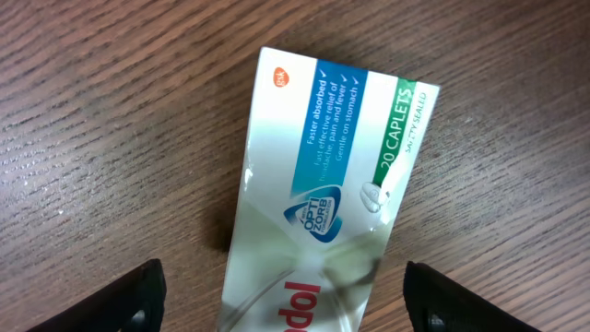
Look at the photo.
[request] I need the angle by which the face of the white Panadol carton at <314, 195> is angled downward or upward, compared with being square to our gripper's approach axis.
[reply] Up by 7°.
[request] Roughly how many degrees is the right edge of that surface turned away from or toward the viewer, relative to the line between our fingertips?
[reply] Away by 3°.
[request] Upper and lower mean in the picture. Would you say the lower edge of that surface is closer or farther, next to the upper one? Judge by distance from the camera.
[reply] Farther.
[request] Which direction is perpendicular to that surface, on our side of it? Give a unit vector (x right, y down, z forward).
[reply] x=0.05, y=0.30, z=-0.95
